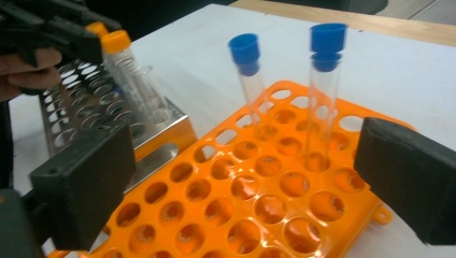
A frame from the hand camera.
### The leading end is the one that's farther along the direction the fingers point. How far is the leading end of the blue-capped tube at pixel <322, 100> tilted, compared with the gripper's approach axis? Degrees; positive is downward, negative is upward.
70

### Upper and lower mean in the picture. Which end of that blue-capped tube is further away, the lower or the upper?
Lower

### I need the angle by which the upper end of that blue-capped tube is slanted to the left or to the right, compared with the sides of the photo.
Right by 5 degrees

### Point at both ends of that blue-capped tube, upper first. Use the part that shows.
<328, 23> and <315, 171>

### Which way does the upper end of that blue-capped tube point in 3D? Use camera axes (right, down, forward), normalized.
(-0.17, -0.77, -0.61)

